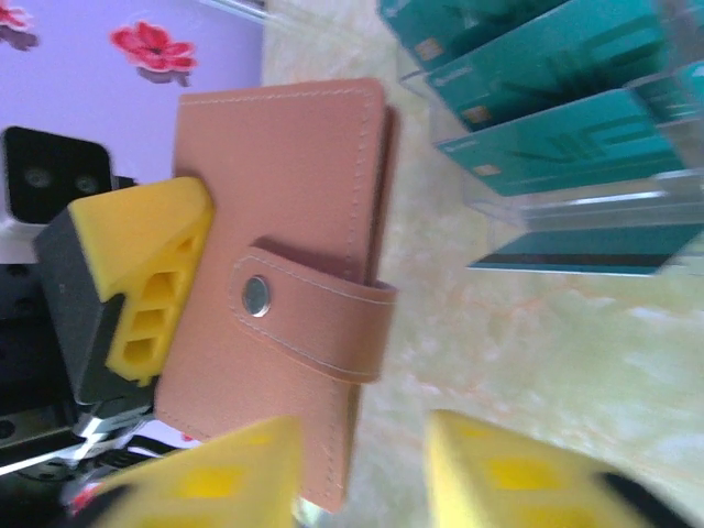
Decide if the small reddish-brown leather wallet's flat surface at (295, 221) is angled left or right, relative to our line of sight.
Left

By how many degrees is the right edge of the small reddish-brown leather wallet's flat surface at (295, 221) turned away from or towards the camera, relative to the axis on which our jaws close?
Towards the camera by 33 deg

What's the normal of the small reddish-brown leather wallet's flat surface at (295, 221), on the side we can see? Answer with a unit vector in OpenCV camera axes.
x=-0.56, y=0.03, z=-0.83

